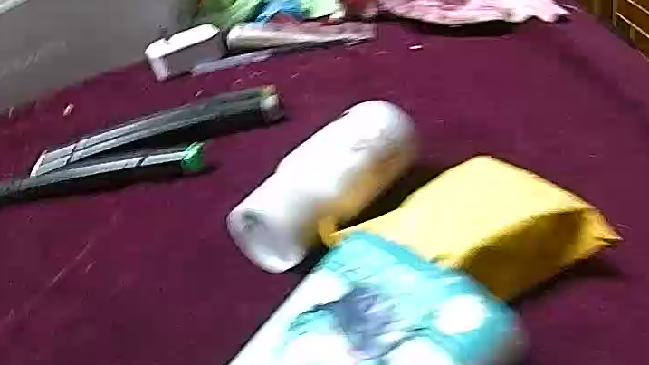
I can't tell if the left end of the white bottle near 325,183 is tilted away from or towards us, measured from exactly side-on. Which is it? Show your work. Ends: left 244,255; right 408,115
Axis, right to left (right, down, forward): [-0.69, 0.61, -0.38]
Result: Towards us
